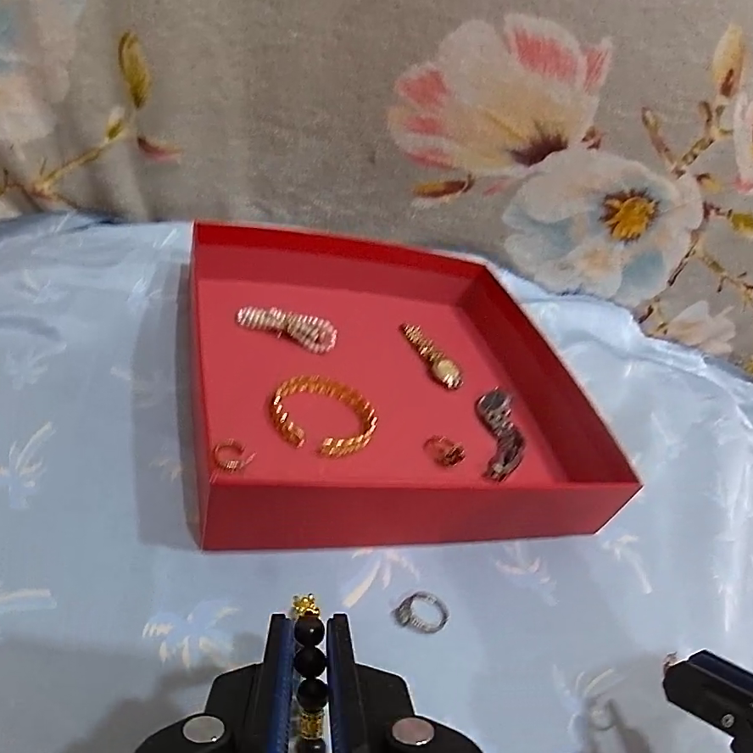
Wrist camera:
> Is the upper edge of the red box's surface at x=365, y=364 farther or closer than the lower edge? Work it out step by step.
Normal (right, down, forward): (0.32, -0.75, -0.58)
Result: Farther.
